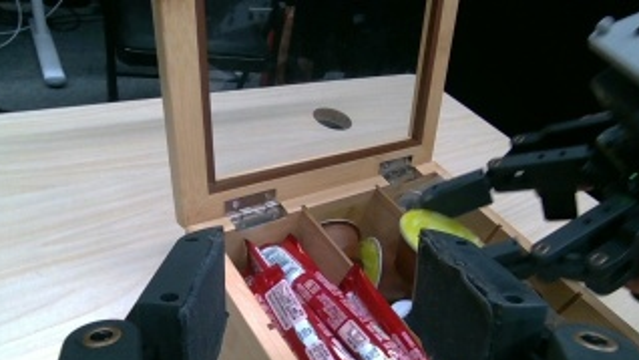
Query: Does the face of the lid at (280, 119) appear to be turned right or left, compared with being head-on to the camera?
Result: right
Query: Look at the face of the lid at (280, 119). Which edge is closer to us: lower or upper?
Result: upper
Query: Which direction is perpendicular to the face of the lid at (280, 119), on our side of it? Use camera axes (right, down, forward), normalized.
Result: x=0.64, y=0.35, z=-0.68
